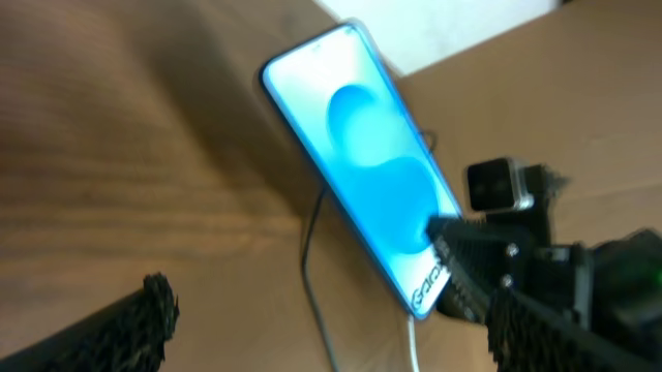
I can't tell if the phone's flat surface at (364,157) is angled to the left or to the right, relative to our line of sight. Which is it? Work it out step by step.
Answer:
Normal (right, down, forward): (0.51, -0.04, -0.86)
Result: right
